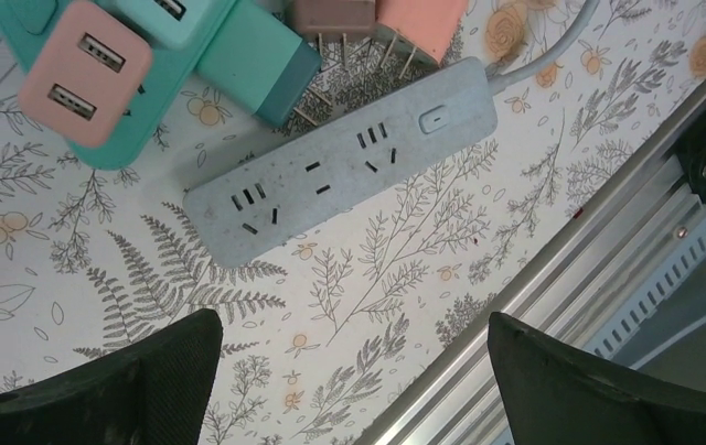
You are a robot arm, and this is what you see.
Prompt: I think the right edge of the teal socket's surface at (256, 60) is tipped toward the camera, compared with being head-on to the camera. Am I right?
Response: No

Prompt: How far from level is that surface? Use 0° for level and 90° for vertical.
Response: 12°

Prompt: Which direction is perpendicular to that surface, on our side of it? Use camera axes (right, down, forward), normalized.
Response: (0.46, 0.33, -0.83)

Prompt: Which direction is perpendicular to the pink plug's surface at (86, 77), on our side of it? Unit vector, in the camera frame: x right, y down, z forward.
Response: (0.42, 0.26, -0.87)

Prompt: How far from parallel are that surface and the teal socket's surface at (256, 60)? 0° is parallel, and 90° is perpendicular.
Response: 5°

